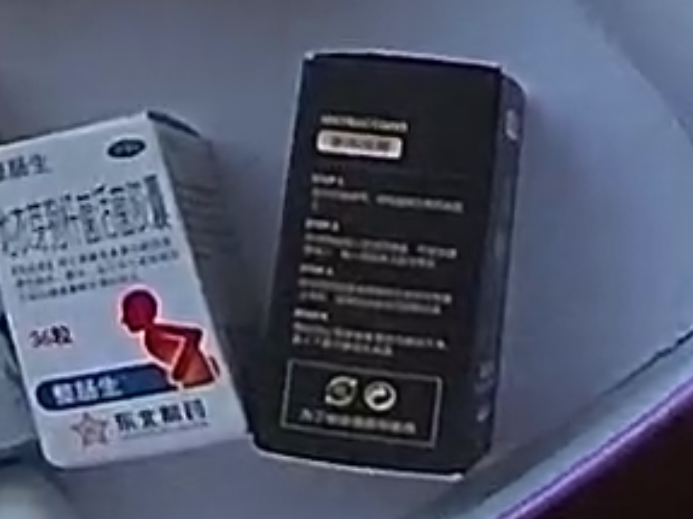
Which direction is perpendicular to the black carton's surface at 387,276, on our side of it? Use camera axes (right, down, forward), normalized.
(-0.20, -0.03, -0.98)

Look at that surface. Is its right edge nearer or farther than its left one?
nearer

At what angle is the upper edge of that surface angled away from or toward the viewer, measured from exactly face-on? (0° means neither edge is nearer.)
1 deg away from the viewer

